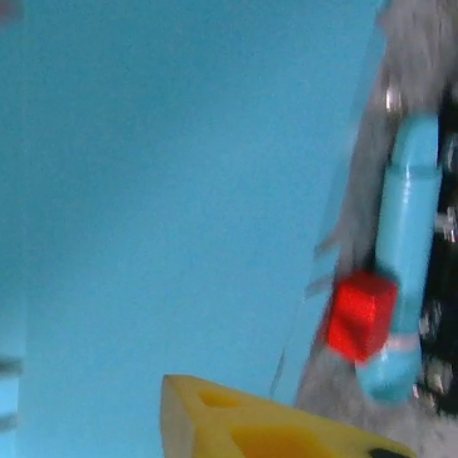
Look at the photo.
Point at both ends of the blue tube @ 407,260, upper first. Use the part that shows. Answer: 414,116 and 399,407
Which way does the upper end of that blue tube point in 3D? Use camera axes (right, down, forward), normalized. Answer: x=-0.06, y=-0.92, z=-0.38
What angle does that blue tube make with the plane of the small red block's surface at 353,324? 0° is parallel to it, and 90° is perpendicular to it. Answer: 2 degrees
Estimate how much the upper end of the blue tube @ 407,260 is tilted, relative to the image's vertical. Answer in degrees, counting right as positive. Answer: 3
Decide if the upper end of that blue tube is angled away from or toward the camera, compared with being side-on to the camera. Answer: toward
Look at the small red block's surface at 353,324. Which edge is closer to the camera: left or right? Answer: right
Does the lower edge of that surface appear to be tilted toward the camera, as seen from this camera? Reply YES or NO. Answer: NO
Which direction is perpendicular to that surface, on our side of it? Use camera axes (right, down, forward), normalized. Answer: x=-0.61, y=0.30, z=-0.73
